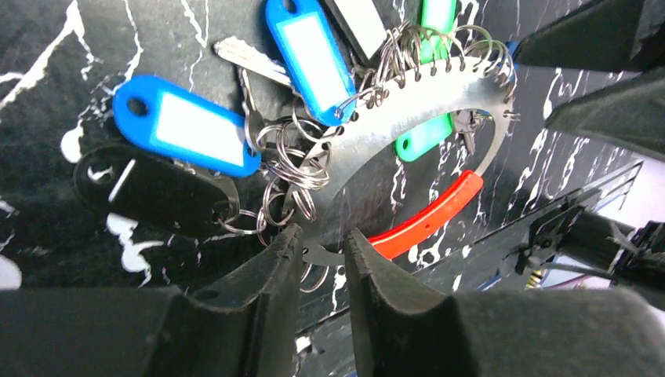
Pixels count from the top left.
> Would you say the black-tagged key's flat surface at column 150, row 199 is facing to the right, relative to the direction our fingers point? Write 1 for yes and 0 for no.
1
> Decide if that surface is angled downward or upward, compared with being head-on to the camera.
down
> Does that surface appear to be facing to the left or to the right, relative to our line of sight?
right
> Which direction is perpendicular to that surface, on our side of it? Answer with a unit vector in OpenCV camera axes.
[0.57, 0.32, -0.76]
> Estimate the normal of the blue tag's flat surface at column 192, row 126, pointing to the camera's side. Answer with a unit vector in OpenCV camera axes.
[0.74, 0.10, -0.66]
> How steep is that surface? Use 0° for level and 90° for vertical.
18 degrees
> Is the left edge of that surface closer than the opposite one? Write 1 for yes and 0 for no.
1
